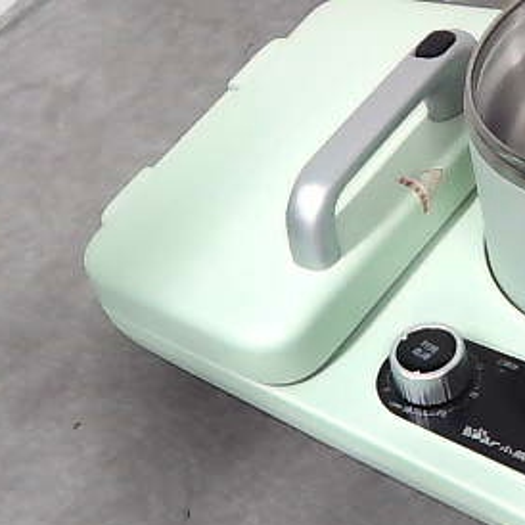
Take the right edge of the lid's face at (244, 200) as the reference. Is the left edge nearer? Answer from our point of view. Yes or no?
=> No
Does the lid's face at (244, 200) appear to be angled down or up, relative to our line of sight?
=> Up
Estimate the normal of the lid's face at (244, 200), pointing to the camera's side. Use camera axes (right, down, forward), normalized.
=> [-0.31, -0.69, -0.66]
